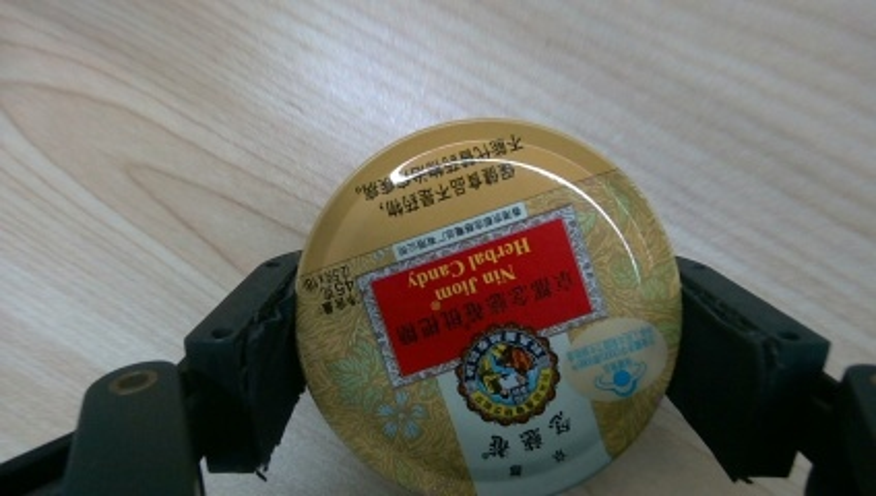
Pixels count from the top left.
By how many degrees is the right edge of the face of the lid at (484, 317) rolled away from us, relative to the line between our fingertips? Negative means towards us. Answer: -1
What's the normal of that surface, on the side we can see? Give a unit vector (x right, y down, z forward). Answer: x=0.00, y=-0.01, z=-1.00
